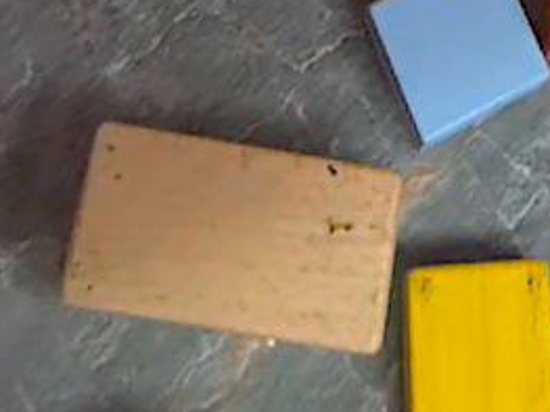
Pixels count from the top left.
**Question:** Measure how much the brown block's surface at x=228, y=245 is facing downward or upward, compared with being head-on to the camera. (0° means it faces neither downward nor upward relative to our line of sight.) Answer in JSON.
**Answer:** {"direction": "up", "degrees": 2}

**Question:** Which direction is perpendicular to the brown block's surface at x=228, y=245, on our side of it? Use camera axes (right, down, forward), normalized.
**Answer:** x=0.02, y=-0.06, z=-1.00

